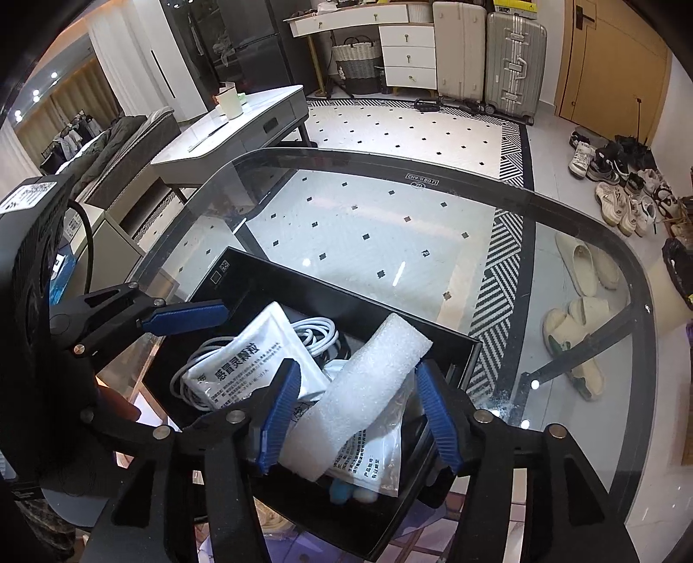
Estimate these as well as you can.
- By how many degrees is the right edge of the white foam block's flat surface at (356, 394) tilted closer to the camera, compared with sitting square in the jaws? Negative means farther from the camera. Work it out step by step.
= Normal (right, down, forward): x=-0.10, y=-0.30, z=-0.95
Line between the fingertips: x=1.00, y=0.00, z=-0.05
Result: 3
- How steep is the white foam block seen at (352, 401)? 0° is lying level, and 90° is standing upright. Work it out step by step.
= Ends: upper (414, 328); lower (287, 469)
Axis, lower to upper (right, down, forward): x=0.66, y=-0.73, z=0.16
Up: x=-0.19, y=-0.52, z=-0.83
Result: 7 deg.
